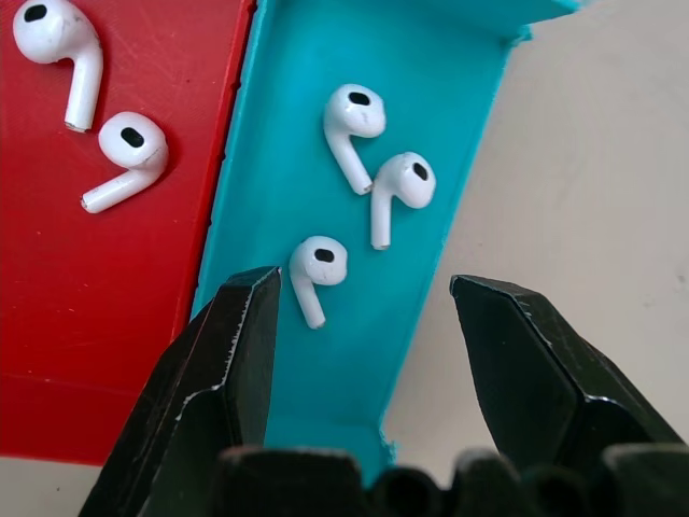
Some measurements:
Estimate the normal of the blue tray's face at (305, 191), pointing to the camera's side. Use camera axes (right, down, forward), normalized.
[0.17, 0.27, -0.95]

